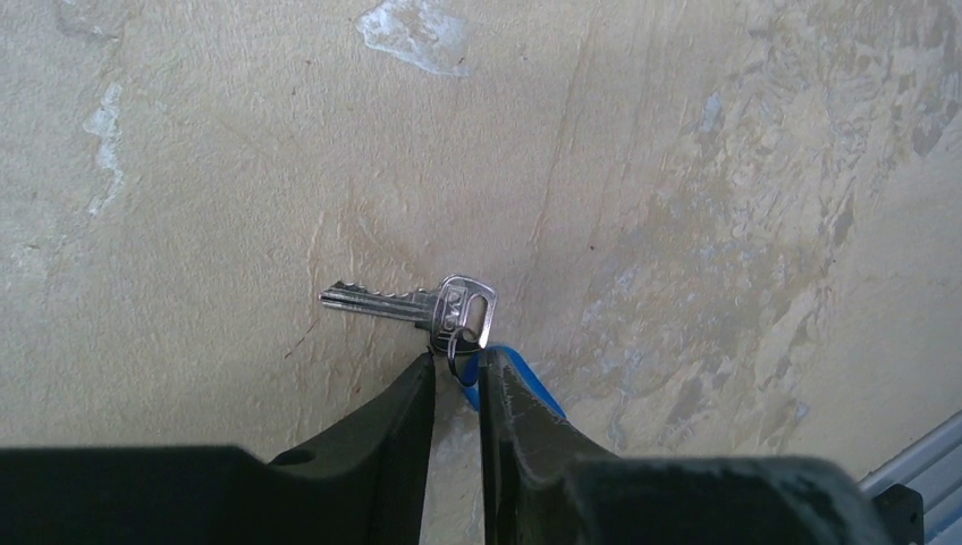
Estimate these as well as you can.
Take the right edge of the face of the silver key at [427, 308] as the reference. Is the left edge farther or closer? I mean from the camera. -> closer
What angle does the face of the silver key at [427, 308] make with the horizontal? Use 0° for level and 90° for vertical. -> 2 degrees
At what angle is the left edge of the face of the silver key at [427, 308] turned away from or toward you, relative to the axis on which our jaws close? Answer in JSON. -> {"direction": "toward", "degrees": 22}
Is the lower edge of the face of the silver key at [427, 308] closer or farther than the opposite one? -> farther
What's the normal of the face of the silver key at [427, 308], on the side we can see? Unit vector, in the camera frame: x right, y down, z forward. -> x=0.38, y=0.10, z=-0.92
